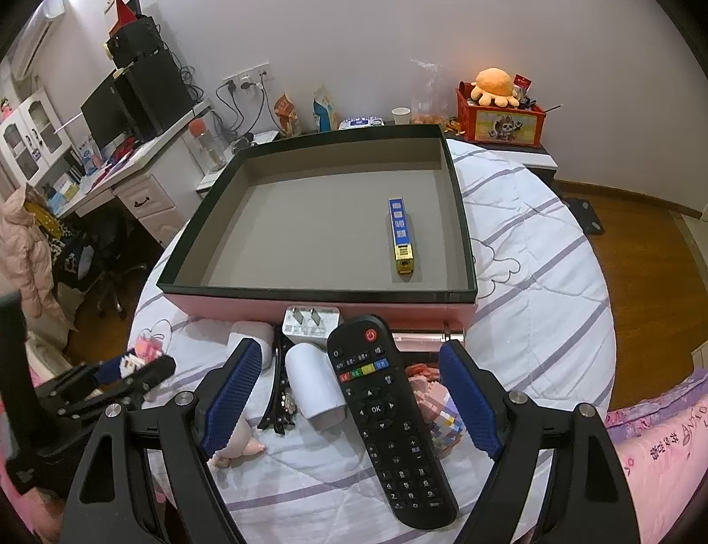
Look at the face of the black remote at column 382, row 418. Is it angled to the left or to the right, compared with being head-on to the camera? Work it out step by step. Normal (right, down, forward): (-0.55, -0.09, -0.83)
Result: to the left
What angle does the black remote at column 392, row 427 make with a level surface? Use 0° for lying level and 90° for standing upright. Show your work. Ends: upper column 347, row 320; lower column 438, row 529
Axis, lower to upper (right, down, forward): (-0.37, -0.86, 0.35)
Up: (-0.19, -0.57, -0.80)
Result: 16°
